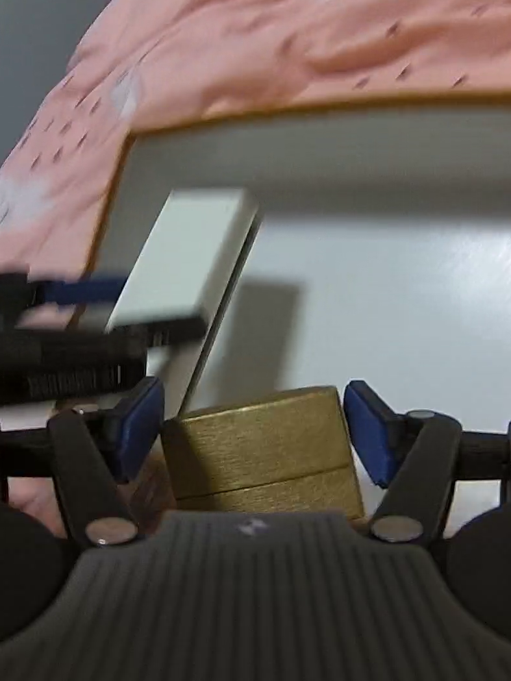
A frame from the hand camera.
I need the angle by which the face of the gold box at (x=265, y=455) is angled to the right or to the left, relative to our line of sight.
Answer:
5 degrees to the left
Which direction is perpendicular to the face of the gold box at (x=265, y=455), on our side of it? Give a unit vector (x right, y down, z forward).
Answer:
[-0.11, -0.11, -0.99]
